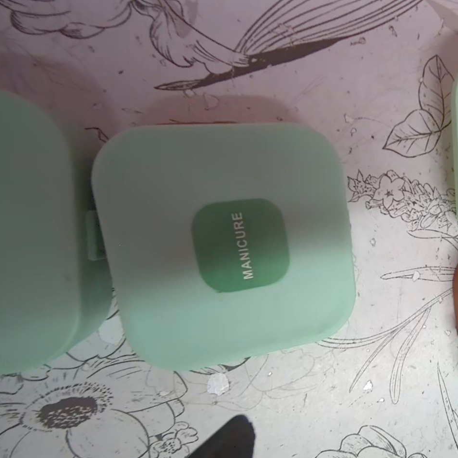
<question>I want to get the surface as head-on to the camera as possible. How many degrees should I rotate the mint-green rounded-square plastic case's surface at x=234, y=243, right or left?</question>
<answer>turn it right by 8 degrees</answer>
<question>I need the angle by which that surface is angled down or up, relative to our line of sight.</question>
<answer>down by 5 degrees</answer>
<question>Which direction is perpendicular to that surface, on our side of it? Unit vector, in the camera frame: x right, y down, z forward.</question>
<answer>(-0.15, 0.05, -0.99)</answer>
